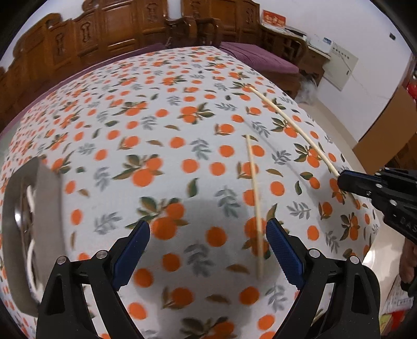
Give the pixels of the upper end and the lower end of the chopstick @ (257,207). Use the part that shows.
(247,134) and (260,279)
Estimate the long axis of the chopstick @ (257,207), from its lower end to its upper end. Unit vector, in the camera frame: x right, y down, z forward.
[0.02, -0.84, 0.54]
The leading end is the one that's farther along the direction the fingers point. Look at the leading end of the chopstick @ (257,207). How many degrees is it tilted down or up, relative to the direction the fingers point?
Up by 45°
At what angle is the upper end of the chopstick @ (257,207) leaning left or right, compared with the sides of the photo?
Left by 5°
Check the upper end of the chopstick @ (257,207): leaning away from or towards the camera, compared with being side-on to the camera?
Away from the camera
